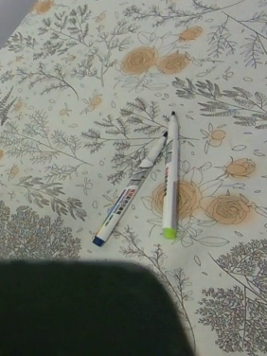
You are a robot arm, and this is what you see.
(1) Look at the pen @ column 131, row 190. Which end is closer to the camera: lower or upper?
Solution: lower
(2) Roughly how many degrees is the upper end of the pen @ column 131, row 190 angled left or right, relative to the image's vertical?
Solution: right by 32 degrees
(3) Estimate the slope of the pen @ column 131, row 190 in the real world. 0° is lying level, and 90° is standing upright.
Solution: 0 degrees
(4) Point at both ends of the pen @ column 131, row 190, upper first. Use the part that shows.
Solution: column 167, row 132 and column 95, row 245
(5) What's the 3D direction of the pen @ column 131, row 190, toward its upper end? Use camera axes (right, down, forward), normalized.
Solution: [0.48, -0.85, 0.22]
